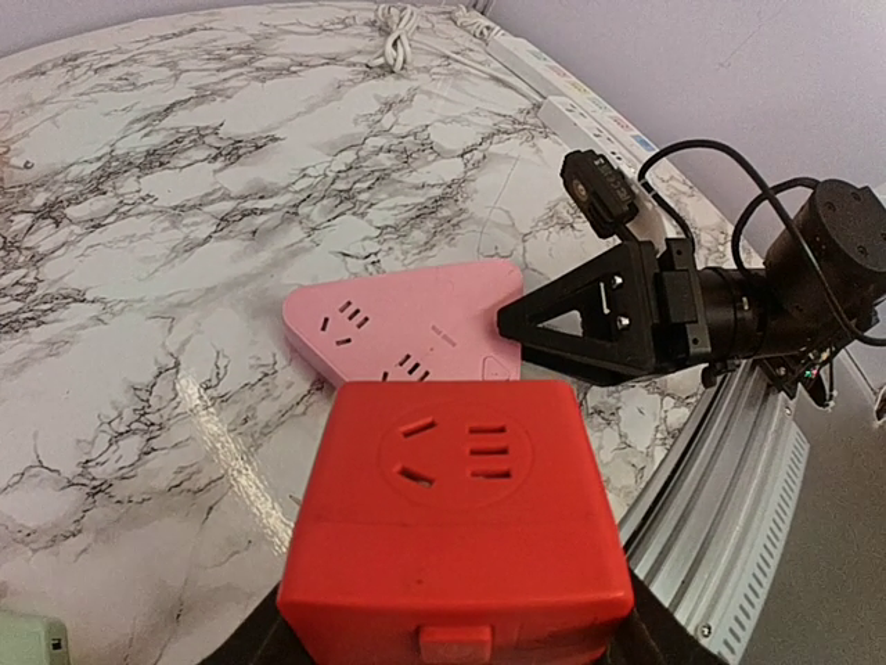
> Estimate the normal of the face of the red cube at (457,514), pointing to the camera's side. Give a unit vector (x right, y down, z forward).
[-0.02, -0.86, -0.51]
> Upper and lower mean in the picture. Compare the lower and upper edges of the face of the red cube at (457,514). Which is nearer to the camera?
lower
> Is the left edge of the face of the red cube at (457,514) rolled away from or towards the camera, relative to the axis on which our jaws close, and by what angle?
towards by 1°
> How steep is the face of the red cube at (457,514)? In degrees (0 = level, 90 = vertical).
32°
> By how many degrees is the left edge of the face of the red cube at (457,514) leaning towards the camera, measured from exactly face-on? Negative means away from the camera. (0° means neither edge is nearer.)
0
